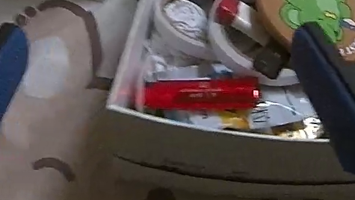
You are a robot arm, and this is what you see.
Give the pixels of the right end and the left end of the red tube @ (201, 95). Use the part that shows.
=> (260, 92) and (141, 95)
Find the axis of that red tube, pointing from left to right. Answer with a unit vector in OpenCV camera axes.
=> x=0.97, y=0.01, z=-0.22
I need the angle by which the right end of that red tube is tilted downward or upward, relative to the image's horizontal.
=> Up by 1 deg.
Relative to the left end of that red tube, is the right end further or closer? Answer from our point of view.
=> Closer.
